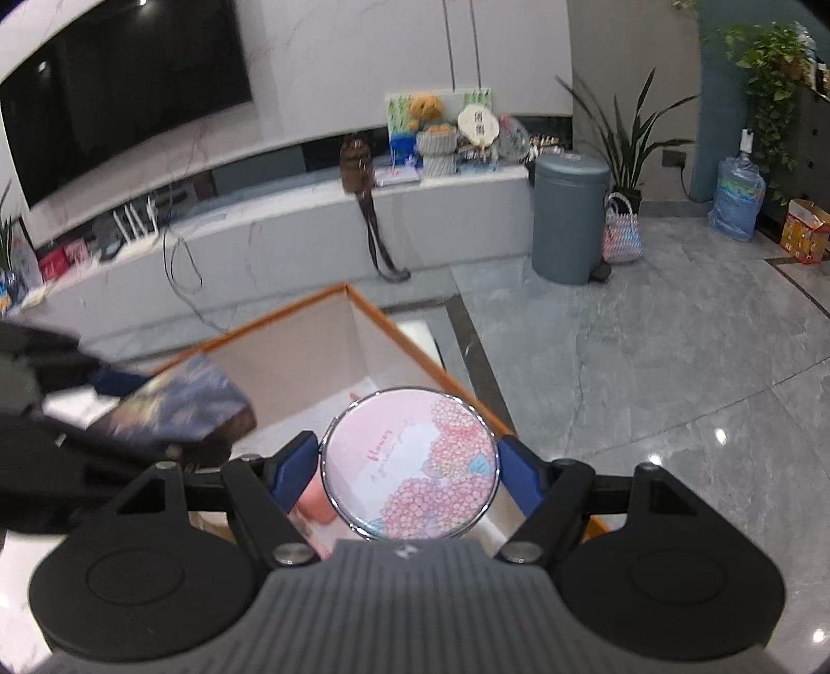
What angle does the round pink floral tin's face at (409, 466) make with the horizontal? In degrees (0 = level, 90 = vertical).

15 degrees

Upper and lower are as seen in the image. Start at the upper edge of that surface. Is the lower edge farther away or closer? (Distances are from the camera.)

closer

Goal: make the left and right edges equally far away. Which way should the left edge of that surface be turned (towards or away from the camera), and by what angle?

turn it 1 degree towards the camera

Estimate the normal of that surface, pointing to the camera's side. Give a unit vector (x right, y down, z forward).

[0.00, -0.60, -0.80]

